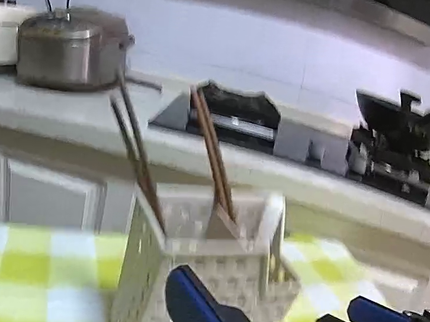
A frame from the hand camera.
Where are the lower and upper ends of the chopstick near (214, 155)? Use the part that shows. (229, 224) and (194, 86)
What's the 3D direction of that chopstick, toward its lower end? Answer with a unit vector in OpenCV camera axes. [0.25, 0.97, 0.02]
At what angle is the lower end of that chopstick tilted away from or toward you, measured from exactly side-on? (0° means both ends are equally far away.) 0 degrees
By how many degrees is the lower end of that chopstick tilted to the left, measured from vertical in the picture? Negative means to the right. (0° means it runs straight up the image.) -14
